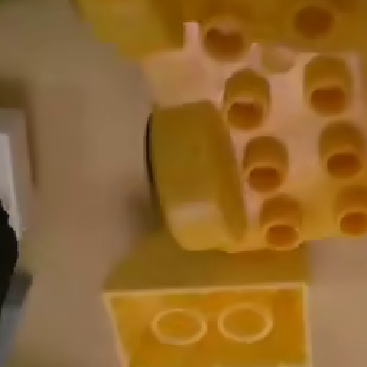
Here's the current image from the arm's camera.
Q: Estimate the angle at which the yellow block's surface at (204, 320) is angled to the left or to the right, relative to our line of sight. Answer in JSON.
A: {"direction": "left", "degrees": 4}
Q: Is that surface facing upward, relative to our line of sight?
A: Nope.
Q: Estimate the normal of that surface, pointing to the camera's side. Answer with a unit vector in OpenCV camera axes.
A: x=-0.09, y=0.65, z=-0.75
